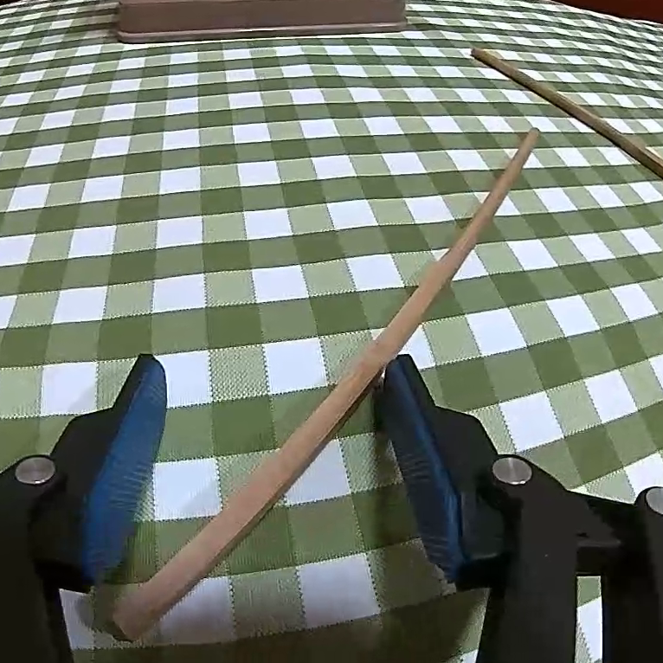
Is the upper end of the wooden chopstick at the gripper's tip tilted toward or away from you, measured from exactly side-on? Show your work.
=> Ends: upper (x=539, y=132); lower (x=120, y=631)
Axis, lower to upper (right, down, forward): x=0.56, y=-0.61, z=0.56
Result: Away from me
